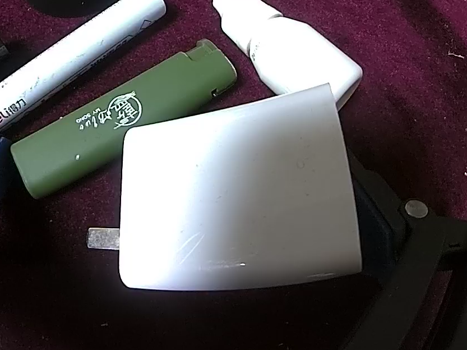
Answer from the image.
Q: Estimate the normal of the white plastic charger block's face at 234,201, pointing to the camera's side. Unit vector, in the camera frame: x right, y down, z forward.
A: [-0.06, -0.23, -0.97]
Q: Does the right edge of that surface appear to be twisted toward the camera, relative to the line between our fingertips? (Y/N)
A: Y
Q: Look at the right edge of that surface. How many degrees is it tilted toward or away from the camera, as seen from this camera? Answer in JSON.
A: {"direction": "toward", "degrees": 3}
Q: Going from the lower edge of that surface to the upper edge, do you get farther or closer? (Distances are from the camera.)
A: farther
